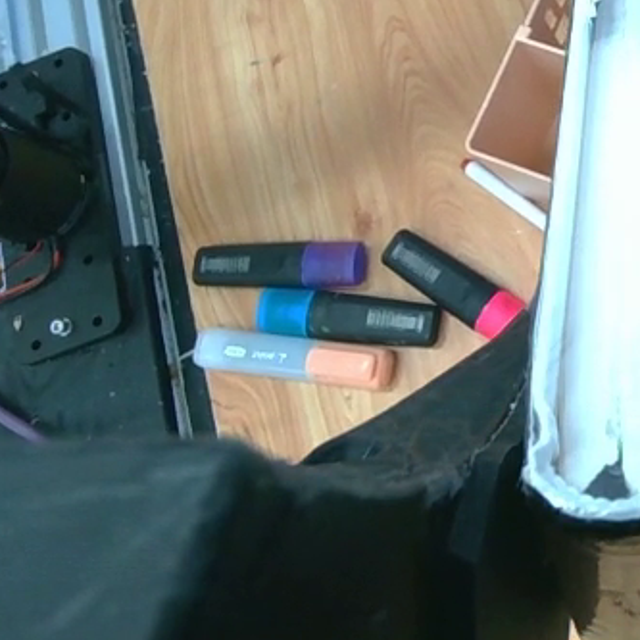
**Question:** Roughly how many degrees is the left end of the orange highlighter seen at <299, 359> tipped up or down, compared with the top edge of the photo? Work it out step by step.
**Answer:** Ends: left <195, 345>; right <395, 372>
Result: 8° up

